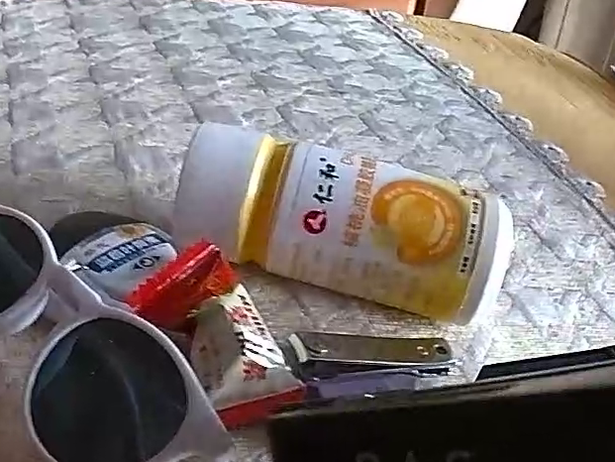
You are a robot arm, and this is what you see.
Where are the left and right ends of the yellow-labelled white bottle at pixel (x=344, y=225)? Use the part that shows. (x=180, y=179) and (x=504, y=277)
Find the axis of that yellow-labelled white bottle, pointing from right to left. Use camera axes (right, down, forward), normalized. x=-0.96, y=-0.27, z=0.04
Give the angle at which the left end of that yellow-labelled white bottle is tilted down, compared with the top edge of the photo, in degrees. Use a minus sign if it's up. -17
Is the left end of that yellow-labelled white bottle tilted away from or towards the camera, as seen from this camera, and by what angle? 0 degrees
